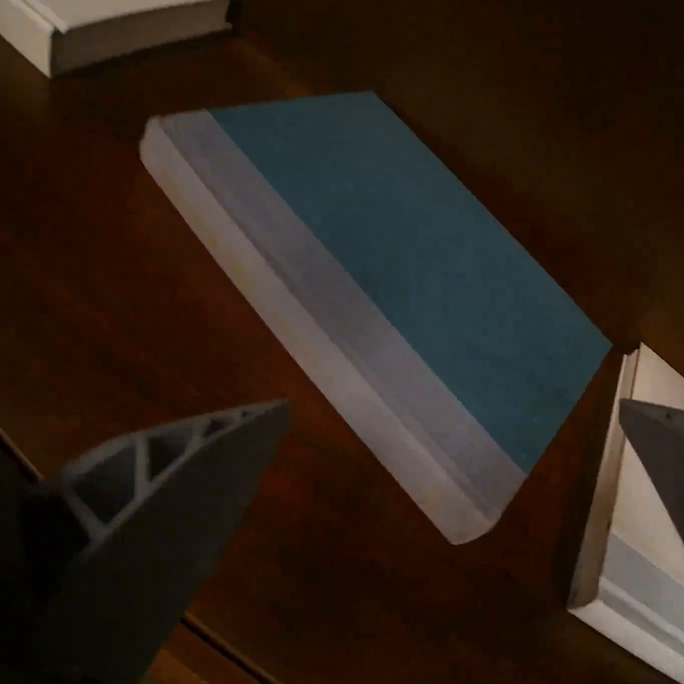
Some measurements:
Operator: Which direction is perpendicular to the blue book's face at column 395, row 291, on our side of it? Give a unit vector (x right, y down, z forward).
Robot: x=0.34, y=-0.49, z=-0.80
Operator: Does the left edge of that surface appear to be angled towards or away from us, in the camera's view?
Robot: Towards
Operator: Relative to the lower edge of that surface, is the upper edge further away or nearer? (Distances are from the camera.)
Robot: Further away
